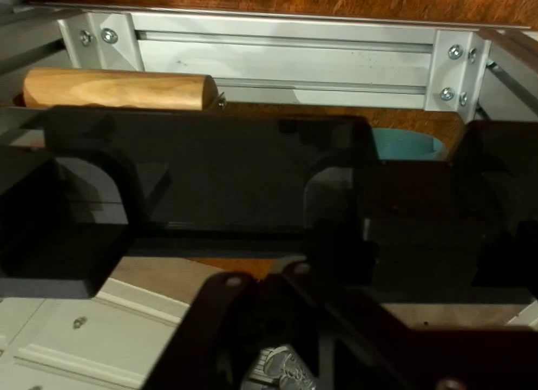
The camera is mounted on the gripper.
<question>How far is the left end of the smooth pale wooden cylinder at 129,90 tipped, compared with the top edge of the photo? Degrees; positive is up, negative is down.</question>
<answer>2</answer>
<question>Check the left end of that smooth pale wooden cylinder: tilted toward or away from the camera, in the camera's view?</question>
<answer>away from the camera</answer>
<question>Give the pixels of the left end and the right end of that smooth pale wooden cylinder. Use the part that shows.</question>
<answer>22,86 and 217,93</answer>
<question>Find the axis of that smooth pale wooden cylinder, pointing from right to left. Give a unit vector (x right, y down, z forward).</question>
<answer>[-0.99, -0.02, 0.14]</answer>
